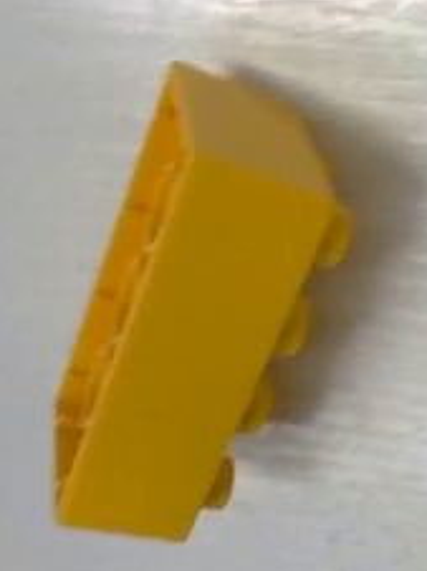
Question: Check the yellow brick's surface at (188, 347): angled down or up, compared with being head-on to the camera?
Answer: down

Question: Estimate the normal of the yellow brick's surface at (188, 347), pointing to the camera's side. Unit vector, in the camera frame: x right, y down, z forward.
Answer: (0.01, 0.46, -0.89)

